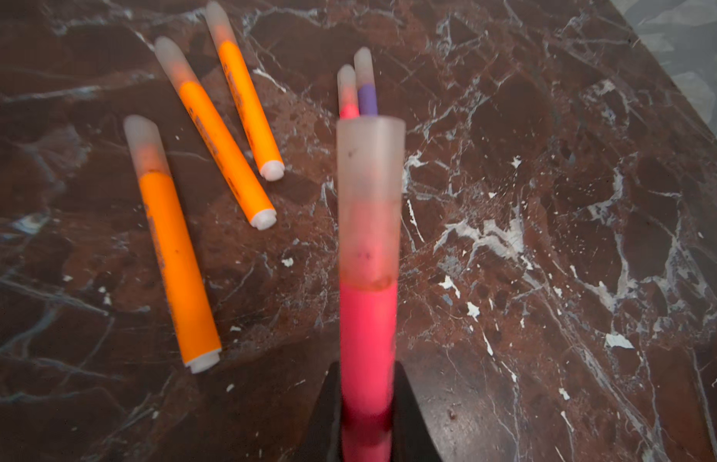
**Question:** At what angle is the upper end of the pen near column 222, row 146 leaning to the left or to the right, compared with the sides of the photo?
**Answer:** 30 degrees to the left.

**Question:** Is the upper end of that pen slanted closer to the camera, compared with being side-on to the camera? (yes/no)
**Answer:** No.

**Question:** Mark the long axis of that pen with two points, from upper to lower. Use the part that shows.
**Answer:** column 159, row 37 and column 268, row 227

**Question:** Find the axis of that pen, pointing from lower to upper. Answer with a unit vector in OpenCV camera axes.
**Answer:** x=-0.55, y=-0.82, z=0.17

